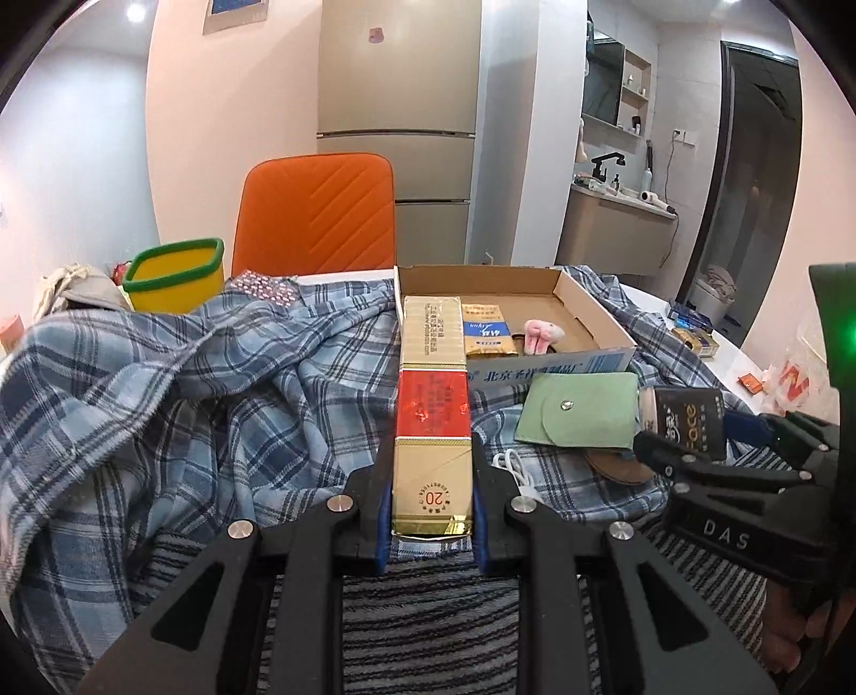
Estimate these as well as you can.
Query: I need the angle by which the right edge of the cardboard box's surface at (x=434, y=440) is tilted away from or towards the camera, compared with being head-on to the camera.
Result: away from the camera by 2°
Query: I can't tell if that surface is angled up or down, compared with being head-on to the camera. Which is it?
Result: up
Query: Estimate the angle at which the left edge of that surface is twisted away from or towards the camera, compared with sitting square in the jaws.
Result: 0°
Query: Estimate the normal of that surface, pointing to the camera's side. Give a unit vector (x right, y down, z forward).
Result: (0.01, -0.56, -0.83)
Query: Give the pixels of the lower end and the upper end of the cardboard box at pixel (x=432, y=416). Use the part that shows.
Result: (x=433, y=537) and (x=431, y=295)
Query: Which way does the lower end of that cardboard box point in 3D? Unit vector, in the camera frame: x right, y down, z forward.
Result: (0.00, 0.82, -0.57)
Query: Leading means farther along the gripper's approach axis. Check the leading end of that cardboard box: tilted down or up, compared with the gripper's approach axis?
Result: up
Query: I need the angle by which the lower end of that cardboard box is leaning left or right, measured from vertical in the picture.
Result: right by 1°
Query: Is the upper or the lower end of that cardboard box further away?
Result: the upper end
